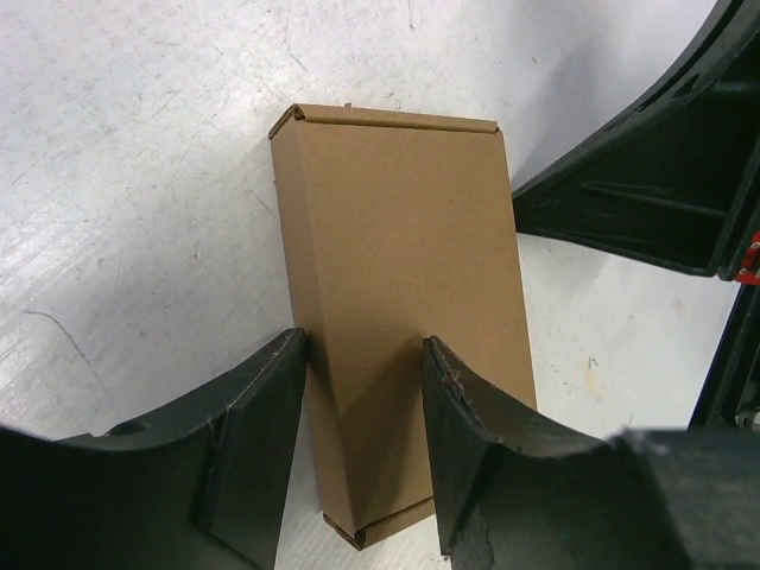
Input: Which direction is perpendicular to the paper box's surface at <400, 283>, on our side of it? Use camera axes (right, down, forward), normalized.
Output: (0.49, -0.07, -0.87)
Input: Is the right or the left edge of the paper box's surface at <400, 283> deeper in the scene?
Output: Right
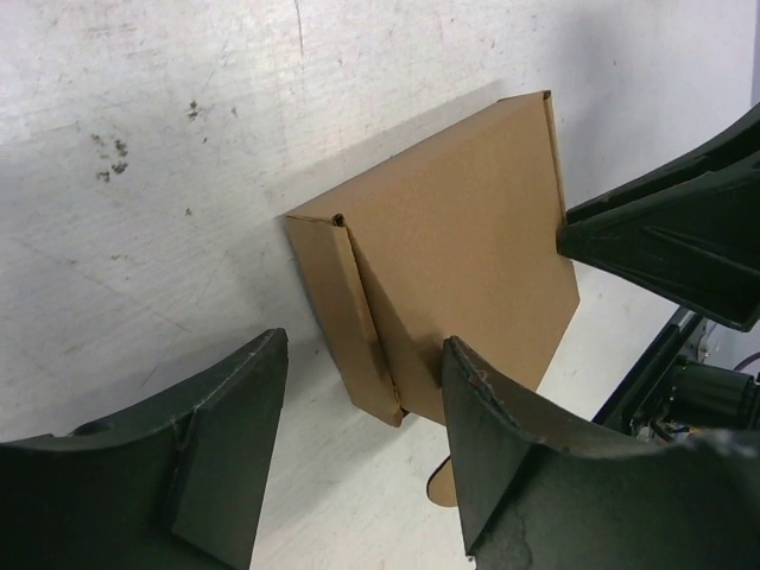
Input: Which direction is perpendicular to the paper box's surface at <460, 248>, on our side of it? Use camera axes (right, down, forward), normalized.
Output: (0.67, 0.00, -0.74)
